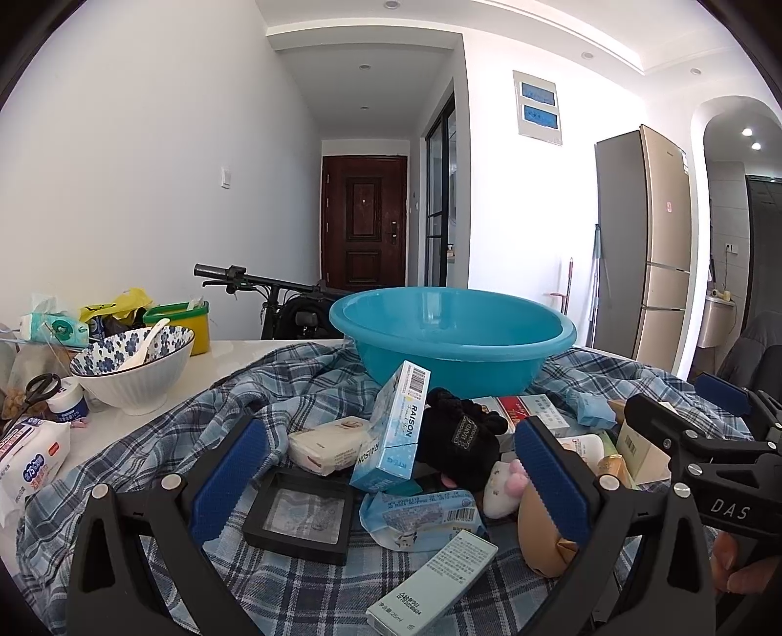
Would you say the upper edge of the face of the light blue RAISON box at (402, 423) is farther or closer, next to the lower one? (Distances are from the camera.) Farther.
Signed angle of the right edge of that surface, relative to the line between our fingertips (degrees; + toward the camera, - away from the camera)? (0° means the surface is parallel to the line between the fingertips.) -21
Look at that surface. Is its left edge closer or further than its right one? Closer.
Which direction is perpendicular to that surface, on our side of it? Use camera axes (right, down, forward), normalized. (0.38, -0.65, -0.66)
